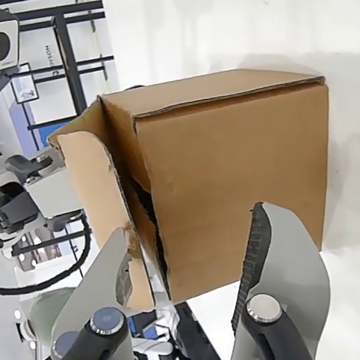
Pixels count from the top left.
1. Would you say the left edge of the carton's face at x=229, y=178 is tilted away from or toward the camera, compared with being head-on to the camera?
toward
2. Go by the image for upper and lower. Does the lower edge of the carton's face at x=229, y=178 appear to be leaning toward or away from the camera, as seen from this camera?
away
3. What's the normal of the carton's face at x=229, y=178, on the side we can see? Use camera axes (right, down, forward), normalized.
(0.35, 0.29, -0.89)
